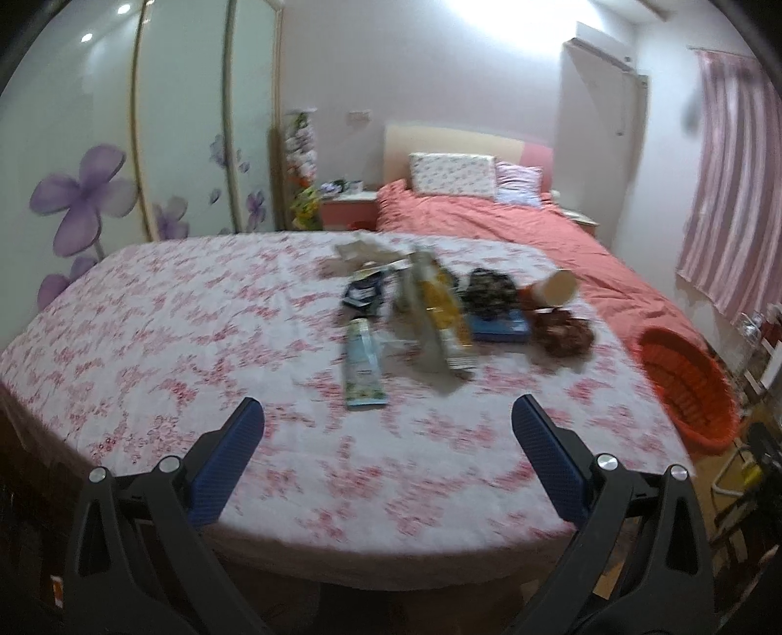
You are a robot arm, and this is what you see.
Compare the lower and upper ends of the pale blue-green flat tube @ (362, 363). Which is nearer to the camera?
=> The lower end
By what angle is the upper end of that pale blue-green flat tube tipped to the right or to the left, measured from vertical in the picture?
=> To the left by 5 degrees
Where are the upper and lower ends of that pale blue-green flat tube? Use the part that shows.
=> (358, 318) and (366, 407)
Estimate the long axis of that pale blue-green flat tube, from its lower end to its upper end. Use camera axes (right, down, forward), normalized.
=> (-0.13, -0.69, 0.71)
